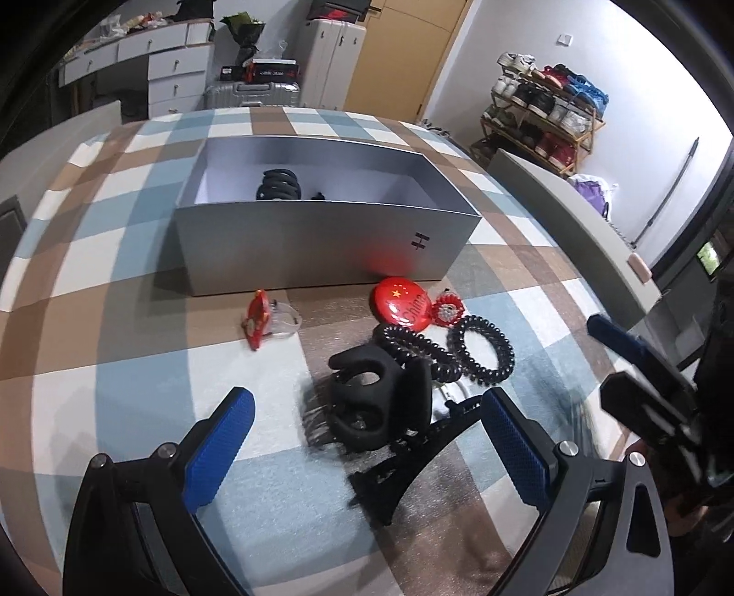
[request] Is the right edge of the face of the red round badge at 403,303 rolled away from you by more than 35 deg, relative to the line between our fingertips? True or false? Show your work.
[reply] Normal (right, down, forward): (0.31, -0.54, -0.78)
Line between the fingertips: (1.00, 0.01, 0.01)
Result: false
